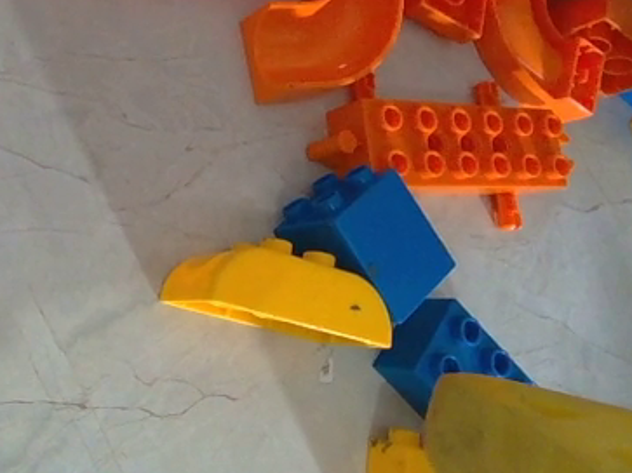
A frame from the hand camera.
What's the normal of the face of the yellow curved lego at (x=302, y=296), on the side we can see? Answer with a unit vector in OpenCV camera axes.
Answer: x=0.61, y=-0.10, z=-0.78
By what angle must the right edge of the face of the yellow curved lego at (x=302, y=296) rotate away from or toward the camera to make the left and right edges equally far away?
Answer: turn it 37 deg toward the camera
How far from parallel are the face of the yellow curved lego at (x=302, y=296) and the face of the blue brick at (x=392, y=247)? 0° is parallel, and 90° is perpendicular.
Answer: 0 deg
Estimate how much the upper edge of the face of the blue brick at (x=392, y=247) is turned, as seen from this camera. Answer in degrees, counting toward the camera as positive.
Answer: -8
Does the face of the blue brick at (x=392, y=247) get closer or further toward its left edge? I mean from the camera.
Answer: closer
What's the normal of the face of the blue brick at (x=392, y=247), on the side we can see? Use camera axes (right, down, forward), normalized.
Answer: x=0.61, y=-0.10, z=-0.79
